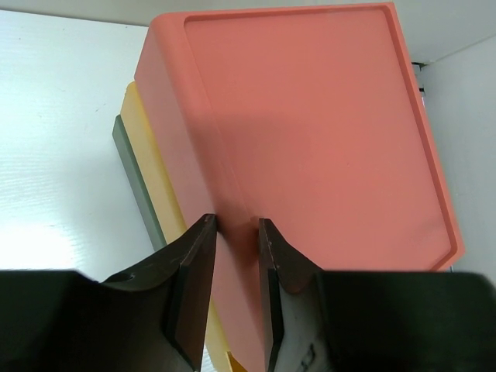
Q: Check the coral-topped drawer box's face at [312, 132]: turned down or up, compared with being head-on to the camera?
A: Up.
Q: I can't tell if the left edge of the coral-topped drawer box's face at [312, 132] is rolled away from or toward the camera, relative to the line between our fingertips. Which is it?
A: Toward.
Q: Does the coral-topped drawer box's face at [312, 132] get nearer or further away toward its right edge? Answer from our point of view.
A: Further away.
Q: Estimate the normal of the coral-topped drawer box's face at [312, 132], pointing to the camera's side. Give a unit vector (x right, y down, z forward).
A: x=0.47, y=-0.09, z=-0.88
